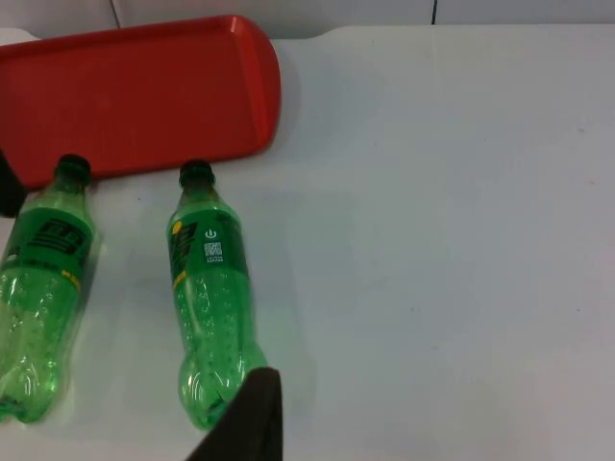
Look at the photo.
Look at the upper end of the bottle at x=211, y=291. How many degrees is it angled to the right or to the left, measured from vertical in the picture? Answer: left by 5 deg
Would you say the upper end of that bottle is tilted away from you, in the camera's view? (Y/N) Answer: Y
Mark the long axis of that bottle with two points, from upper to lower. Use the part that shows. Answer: x=198, y=160 and x=223, y=427
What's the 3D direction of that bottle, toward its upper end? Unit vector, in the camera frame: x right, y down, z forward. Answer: x=-0.18, y=-0.78, z=0.61
